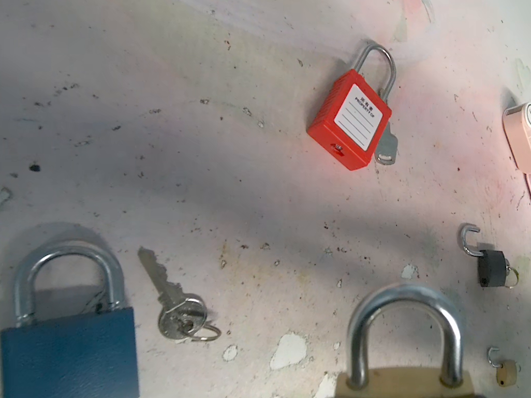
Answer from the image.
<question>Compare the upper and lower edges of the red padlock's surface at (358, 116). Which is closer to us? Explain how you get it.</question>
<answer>Normal (right, down, forward): [0.36, -0.11, -0.93]
Result: The lower edge.</answer>
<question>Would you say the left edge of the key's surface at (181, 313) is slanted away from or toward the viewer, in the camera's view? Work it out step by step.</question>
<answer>Normal (right, down, forward): [0.36, -0.07, -0.93]
Result: Toward the viewer.</answer>
